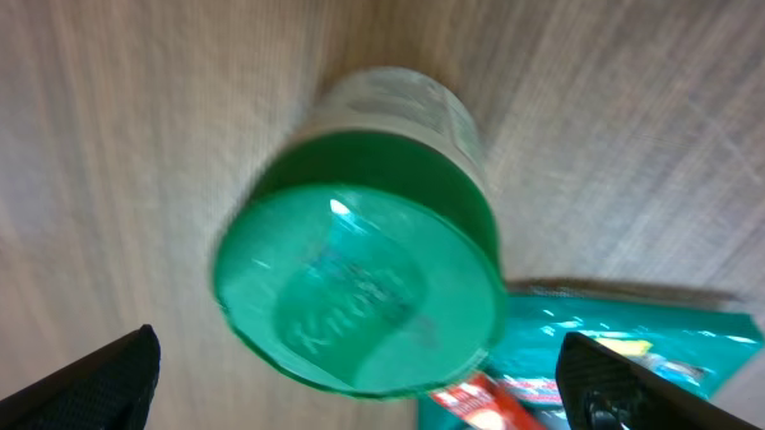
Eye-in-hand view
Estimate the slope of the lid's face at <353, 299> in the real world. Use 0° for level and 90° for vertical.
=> 5 degrees.
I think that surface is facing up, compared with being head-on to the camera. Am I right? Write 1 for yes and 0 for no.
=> 0
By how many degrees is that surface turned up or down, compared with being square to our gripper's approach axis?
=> Down by 3 degrees.
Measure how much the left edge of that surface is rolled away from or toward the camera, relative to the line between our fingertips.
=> Away from the camera by 8 degrees.
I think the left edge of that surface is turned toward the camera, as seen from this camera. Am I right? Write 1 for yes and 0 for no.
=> 0
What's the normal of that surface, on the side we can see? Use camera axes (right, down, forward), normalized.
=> x=-0.09, y=0.49, z=-0.87
